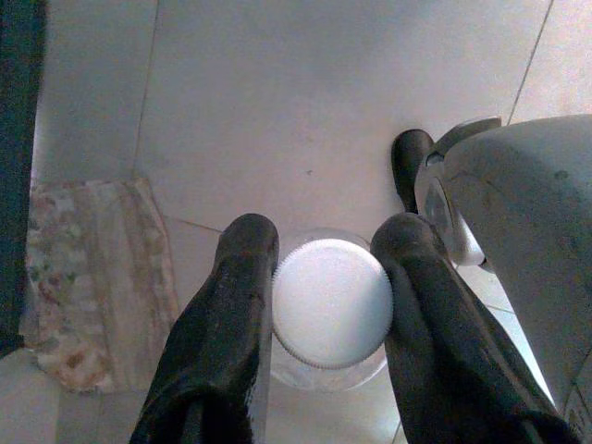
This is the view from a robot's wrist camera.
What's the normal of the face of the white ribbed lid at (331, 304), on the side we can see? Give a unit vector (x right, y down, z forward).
[0.00, -0.05, -1.00]

